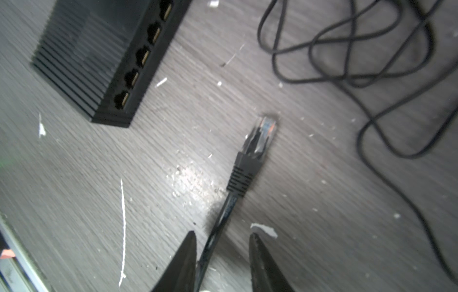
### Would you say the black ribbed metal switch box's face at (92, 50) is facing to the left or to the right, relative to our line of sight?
left

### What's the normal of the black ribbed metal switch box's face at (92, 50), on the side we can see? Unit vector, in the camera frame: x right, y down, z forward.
[-0.22, 0.01, -0.98]

